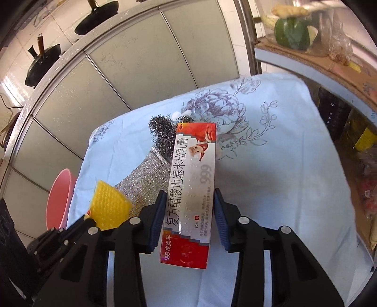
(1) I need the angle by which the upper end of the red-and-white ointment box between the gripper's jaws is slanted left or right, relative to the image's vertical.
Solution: Right by 5°.
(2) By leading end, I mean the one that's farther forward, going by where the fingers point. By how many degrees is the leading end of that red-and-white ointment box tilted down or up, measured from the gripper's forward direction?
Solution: Up by 52°.
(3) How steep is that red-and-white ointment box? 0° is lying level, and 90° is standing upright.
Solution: 6°.
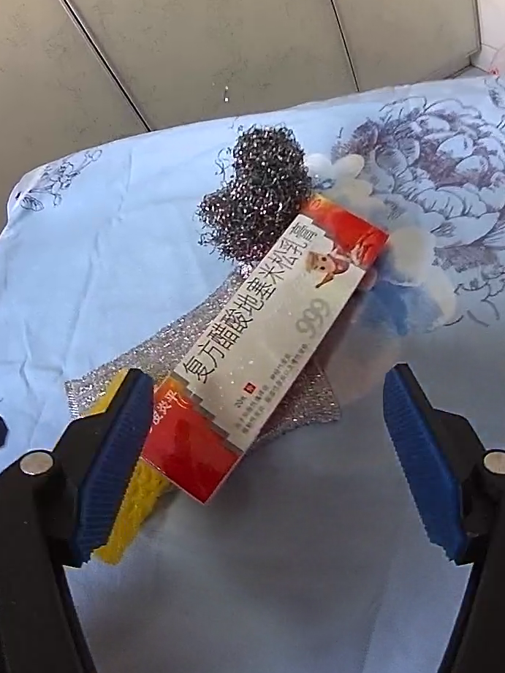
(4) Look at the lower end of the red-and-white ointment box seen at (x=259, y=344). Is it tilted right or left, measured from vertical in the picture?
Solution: Left.
